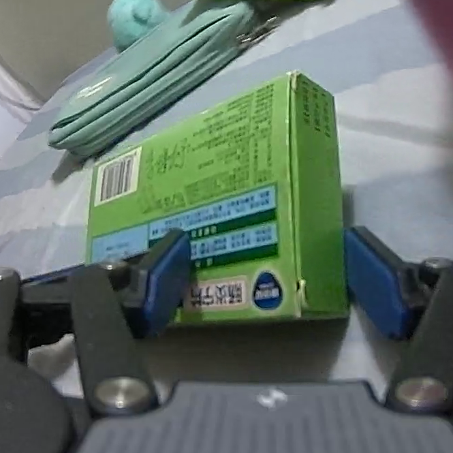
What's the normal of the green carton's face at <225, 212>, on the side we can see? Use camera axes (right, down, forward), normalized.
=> (-0.68, -0.21, -0.70)
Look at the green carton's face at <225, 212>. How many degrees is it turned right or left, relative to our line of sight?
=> Left by 45°
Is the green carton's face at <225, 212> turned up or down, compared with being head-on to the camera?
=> Up
